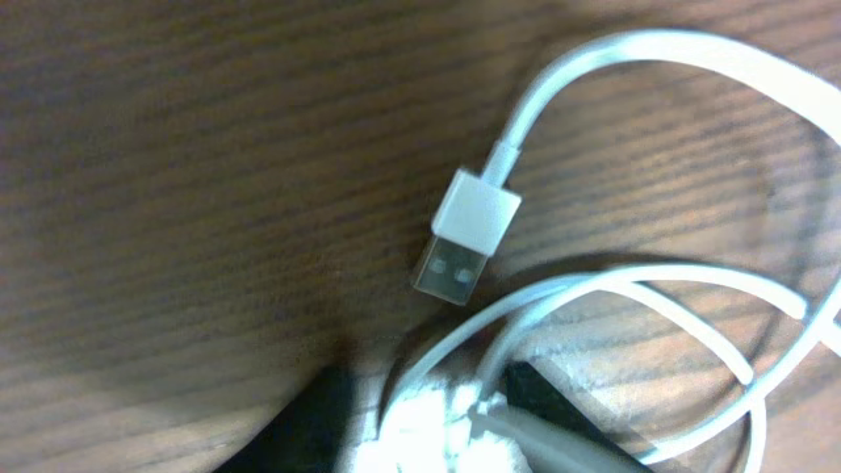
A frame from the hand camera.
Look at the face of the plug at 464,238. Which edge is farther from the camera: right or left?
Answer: Right.
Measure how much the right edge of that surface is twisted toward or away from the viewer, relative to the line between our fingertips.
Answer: 5° away.
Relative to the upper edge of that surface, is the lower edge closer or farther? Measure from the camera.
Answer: Farther.
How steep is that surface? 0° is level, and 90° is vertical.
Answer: 1°.
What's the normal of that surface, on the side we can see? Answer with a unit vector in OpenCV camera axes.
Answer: (0.09, 0.24, -0.97)
